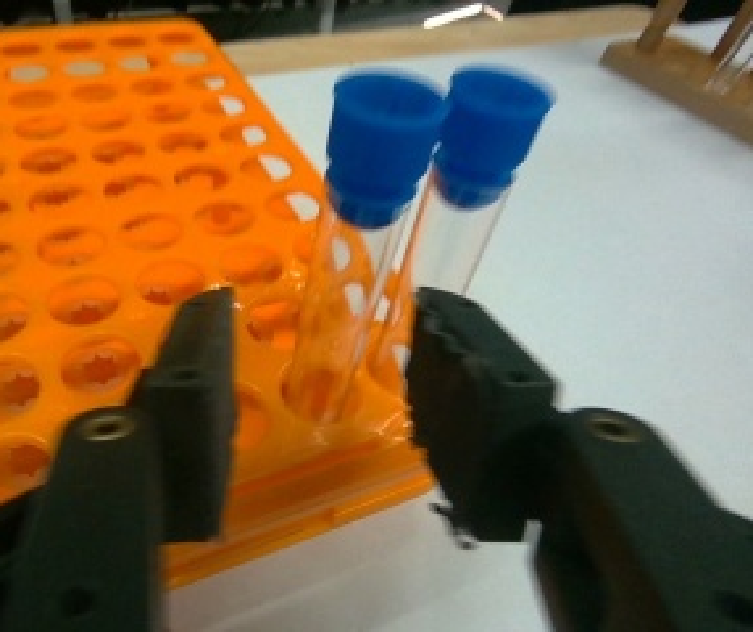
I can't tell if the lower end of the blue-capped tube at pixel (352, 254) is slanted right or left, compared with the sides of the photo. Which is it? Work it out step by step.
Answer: Ends: lower (310, 420); upper (398, 73)
Result: left
